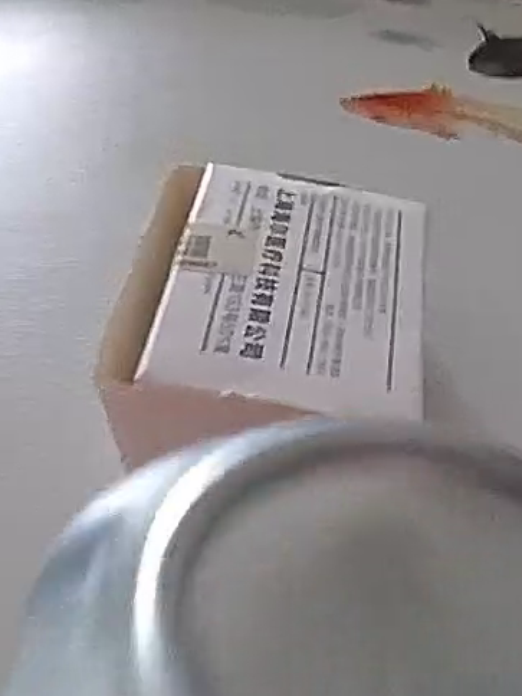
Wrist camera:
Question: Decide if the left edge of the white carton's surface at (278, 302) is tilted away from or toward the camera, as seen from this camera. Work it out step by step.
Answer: Normal (right, down, forward): [0.13, -0.71, -0.70]
Result: Toward.

